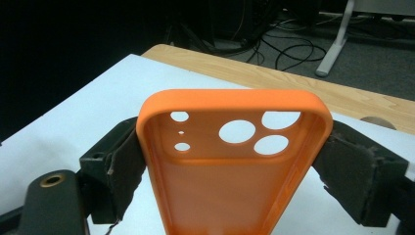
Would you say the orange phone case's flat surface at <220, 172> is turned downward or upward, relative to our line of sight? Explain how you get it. Normal (right, down, forward): [0.00, 0.59, -0.81]
Result: Downward
